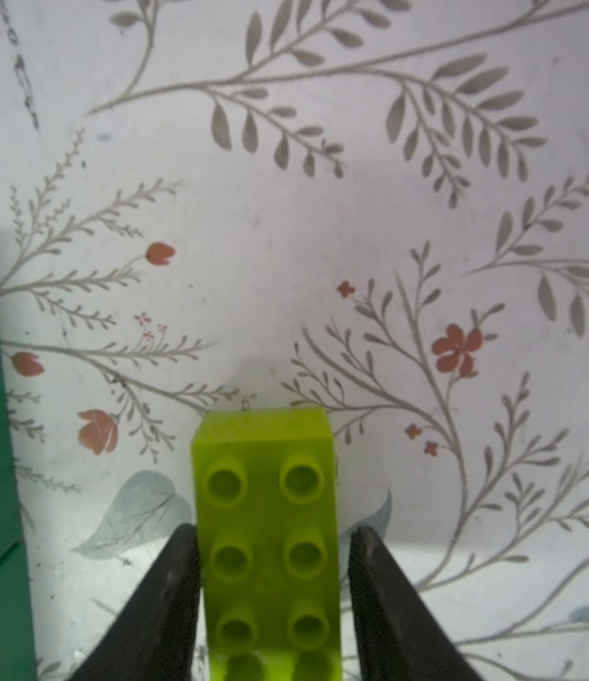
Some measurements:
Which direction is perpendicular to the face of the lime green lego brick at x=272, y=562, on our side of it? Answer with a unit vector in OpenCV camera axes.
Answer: (0.06, 0.09, -0.99)
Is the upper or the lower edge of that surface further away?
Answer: the lower edge
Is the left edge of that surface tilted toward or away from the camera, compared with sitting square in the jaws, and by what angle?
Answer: toward the camera by 1°
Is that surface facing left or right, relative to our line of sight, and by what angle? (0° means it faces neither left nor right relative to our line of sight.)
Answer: 0°
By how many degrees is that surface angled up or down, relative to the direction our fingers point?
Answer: up by 22°
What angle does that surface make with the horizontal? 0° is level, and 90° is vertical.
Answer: 3°
